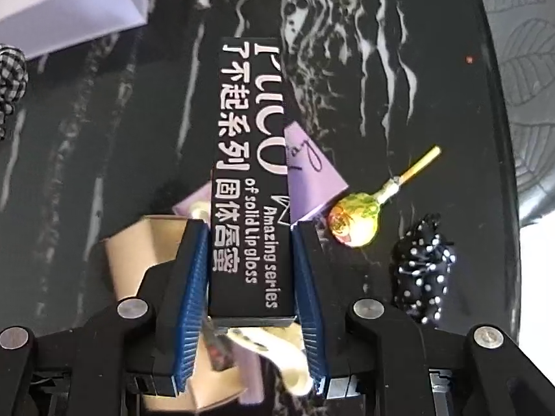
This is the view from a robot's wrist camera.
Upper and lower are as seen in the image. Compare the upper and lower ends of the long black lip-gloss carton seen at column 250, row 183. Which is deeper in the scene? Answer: the upper end
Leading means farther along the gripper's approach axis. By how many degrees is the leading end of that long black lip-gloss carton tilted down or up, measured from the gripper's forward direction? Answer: 40 deg up
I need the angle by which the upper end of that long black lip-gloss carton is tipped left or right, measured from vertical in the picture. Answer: 0 deg
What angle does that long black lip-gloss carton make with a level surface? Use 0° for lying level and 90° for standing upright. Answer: 12 deg
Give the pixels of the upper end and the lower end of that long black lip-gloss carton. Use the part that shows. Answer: column 249, row 37 and column 250, row 327
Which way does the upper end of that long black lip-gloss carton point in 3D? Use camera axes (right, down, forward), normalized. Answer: (-0.04, -0.92, 0.40)
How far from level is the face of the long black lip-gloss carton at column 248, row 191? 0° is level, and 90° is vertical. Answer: 16 deg
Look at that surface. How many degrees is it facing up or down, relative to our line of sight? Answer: 26 deg up
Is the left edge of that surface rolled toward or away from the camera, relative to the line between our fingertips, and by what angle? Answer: 1 deg away from the camera
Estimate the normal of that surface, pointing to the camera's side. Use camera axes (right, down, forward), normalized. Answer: (0.04, -0.40, -0.92)
